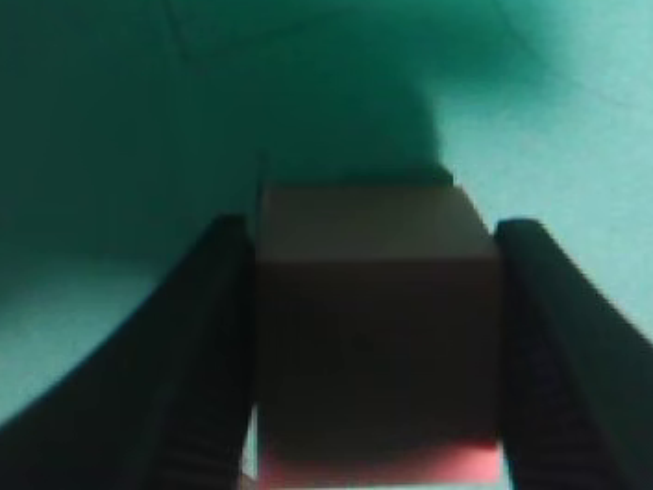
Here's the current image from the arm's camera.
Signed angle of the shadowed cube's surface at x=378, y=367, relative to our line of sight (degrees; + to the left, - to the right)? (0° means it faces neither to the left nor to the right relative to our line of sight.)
-7
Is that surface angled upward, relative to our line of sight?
no
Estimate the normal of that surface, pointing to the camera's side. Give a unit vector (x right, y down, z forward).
(0.05, 0.27, -0.96)
